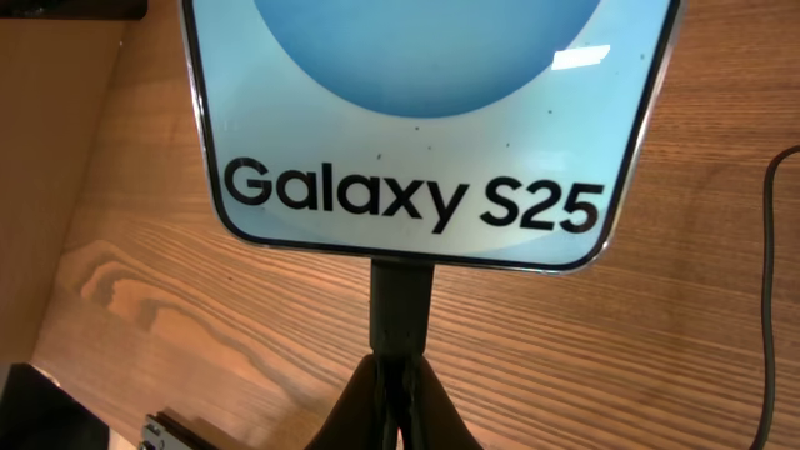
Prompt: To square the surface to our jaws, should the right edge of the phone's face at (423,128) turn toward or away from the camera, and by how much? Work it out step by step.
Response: Normal (right, down, forward): x=-0.13, y=0.43, z=-0.89
Line between the fingertips: x=1.00, y=0.01, z=0.00
Result: turn it away from the camera by 8 degrees

